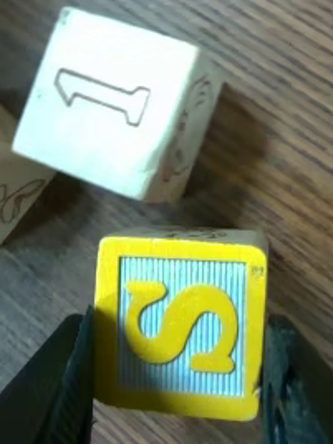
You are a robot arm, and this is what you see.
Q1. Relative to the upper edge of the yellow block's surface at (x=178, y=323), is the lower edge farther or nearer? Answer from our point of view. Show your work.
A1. Normal (right, down, forward): x=-0.18, y=0.08, z=-0.98
Result: Farther

